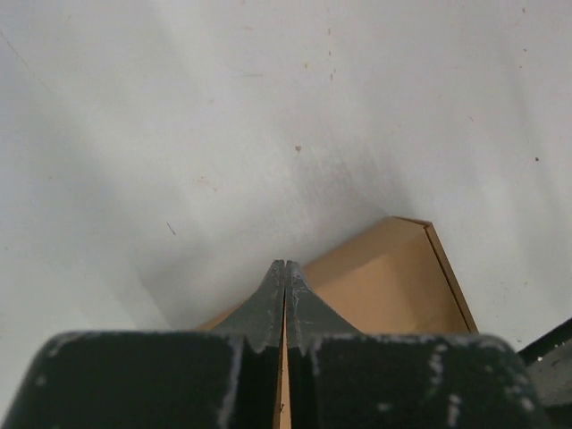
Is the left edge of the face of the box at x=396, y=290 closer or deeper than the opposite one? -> Closer
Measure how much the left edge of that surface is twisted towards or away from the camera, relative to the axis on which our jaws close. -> Towards the camera by 10 degrees
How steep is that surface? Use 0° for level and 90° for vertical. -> 2 degrees
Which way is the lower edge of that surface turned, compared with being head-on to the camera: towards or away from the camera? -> Away from the camera
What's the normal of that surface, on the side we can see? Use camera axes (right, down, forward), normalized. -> (0.17, 0.07, -0.98)
